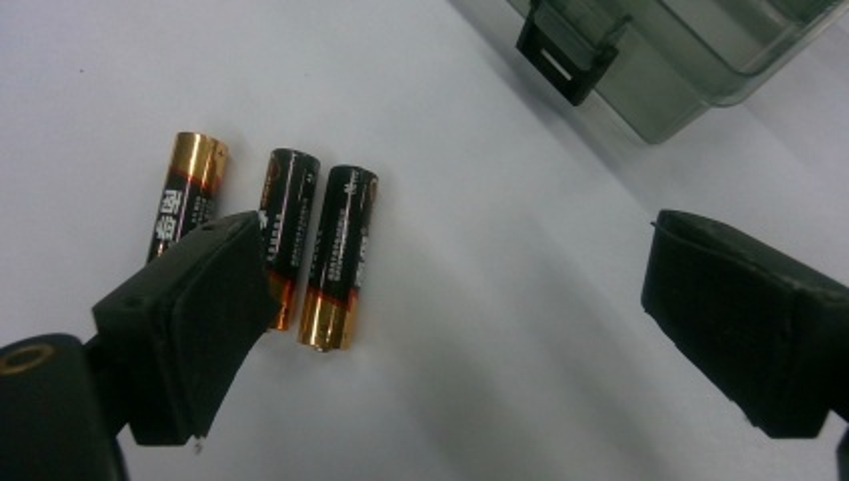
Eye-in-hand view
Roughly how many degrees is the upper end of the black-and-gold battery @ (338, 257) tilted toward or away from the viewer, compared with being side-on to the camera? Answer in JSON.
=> {"direction": "away", "degrees": 5}
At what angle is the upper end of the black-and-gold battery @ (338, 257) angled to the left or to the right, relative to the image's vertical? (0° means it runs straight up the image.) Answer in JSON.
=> {"direction": "right", "degrees": 10}
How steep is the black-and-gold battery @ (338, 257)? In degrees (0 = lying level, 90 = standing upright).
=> 1°
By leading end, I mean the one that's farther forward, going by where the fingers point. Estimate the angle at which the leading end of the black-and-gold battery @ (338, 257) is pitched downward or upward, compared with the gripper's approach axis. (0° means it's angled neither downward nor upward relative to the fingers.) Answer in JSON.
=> {"direction": "up", "degrees": 64}
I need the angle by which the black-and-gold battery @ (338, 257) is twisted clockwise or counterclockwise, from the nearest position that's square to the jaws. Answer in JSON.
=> {"direction": "CW", "degrees": 9}
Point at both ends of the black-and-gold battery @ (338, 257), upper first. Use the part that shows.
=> (355, 166) and (322, 351)
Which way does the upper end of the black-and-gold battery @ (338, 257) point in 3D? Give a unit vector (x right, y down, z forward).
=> (0.15, -0.98, 0.15)
